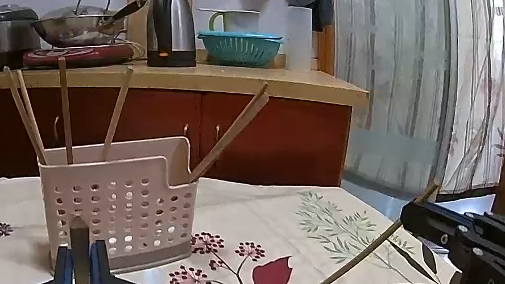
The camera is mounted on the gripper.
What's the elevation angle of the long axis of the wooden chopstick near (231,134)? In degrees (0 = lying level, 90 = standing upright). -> 54 deg
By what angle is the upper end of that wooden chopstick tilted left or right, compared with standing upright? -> Right by 35 deg
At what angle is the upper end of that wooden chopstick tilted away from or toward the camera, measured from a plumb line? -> Toward by 5 deg
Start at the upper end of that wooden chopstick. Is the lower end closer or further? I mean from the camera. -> Further
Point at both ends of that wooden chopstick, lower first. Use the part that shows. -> (189,181) and (270,86)
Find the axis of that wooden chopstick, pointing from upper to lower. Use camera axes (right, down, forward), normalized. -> [-0.66, 0.71, 0.25]
